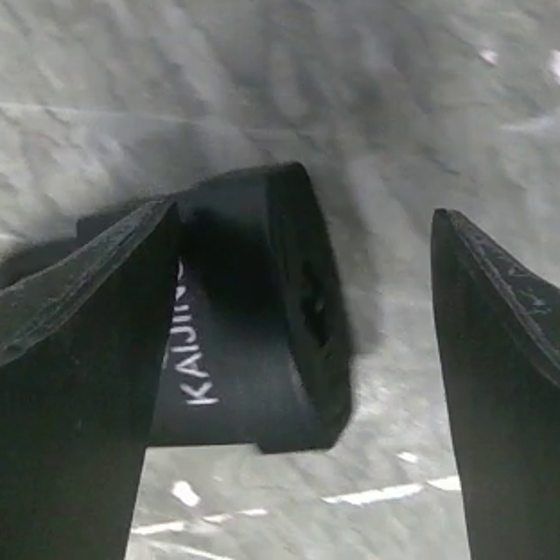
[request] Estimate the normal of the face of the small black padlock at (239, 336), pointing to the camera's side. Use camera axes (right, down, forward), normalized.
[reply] x=-0.30, y=0.37, z=-0.88
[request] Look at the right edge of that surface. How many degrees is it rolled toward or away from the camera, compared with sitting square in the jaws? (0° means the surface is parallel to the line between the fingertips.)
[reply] 13 degrees toward the camera
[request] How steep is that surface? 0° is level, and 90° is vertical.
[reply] 3 degrees
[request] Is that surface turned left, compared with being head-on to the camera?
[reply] yes
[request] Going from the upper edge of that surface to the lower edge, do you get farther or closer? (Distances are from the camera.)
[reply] farther
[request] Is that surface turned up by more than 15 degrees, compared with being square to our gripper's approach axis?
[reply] yes
